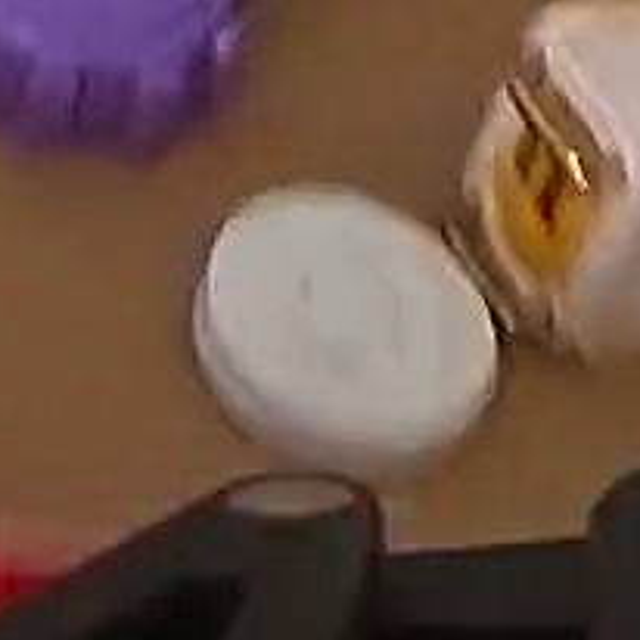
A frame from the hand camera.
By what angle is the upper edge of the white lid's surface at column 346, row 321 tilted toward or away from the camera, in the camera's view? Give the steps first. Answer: Normal (right, down, forward): x=0.26, y=-0.57, z=-0.78
Result: away by 37°
